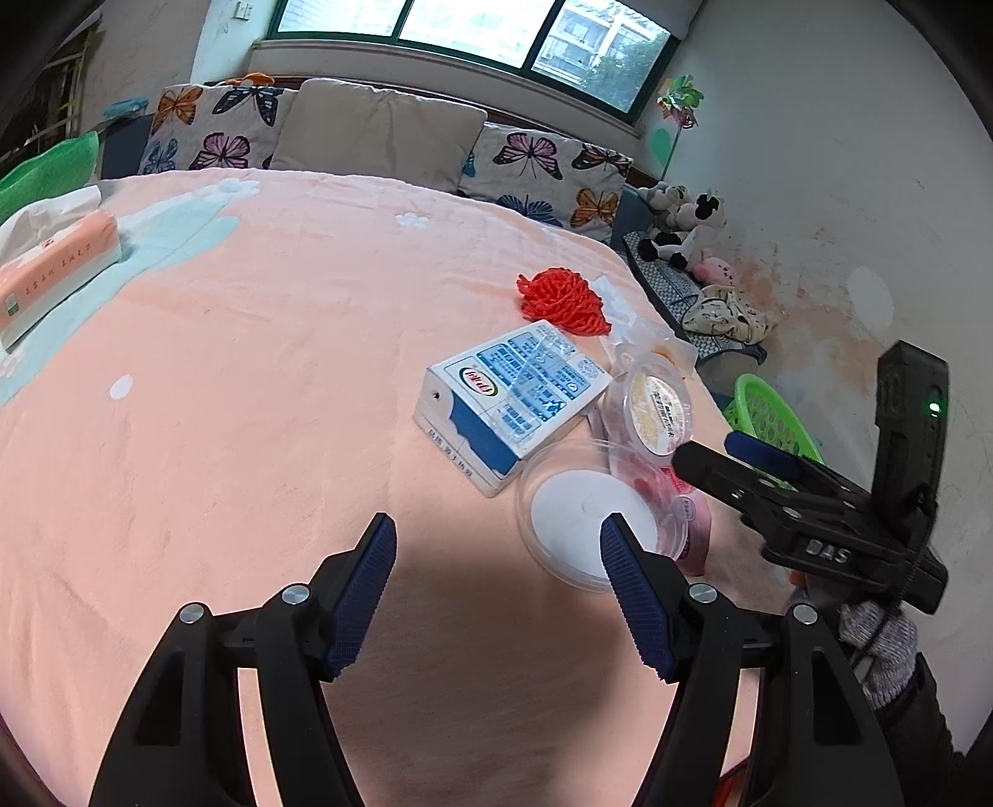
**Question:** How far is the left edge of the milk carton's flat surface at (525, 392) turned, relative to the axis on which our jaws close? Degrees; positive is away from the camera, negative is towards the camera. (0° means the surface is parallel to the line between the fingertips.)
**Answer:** -20

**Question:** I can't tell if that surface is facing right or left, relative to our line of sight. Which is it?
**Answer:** right

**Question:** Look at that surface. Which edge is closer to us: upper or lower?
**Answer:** the lower edge

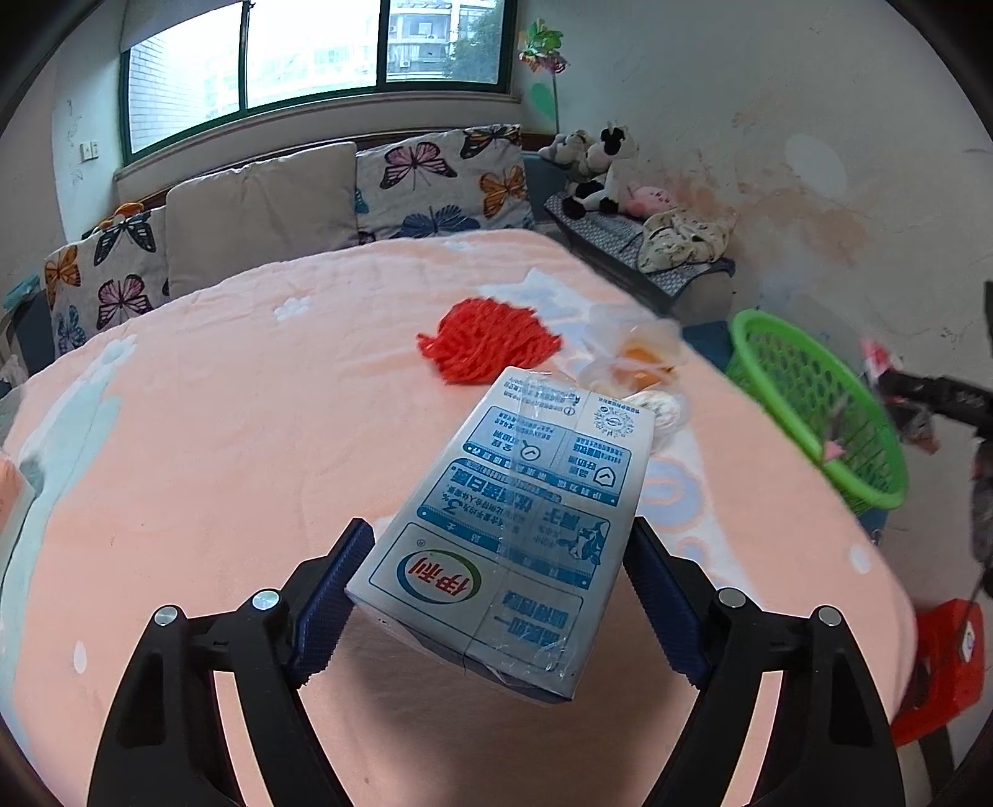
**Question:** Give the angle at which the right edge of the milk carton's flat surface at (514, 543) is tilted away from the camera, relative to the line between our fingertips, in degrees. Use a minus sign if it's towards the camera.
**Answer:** 2

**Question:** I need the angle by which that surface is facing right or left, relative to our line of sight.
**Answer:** 5 deg right

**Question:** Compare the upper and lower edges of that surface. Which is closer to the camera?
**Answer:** the lower edge

